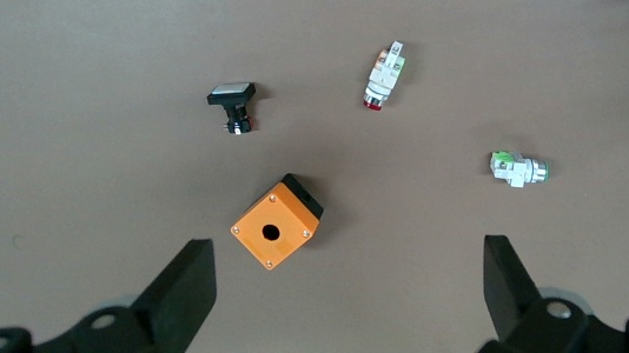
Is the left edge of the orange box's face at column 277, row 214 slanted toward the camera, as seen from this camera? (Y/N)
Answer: N
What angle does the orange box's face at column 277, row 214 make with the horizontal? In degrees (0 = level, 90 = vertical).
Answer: 2°
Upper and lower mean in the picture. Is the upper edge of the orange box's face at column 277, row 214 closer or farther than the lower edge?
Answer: Closer
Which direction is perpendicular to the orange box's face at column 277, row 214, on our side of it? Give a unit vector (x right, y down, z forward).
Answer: (-0.27, 0.37, -0.89)
